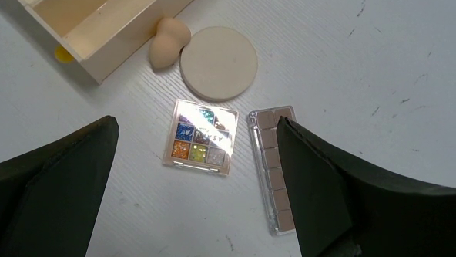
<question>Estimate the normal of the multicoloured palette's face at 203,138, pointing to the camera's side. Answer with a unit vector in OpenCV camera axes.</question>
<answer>[0.17, -0.14, -0.97]</answer>
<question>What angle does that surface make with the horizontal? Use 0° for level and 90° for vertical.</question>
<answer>1°</answer>
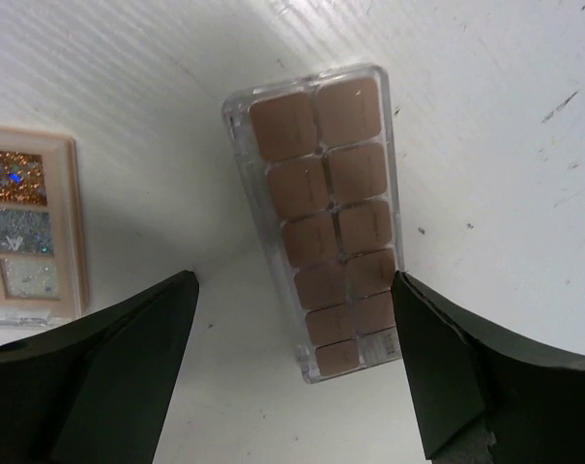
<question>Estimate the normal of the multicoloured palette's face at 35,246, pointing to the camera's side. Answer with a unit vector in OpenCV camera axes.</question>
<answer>[0.12, 0.48, -0.87]</answer>
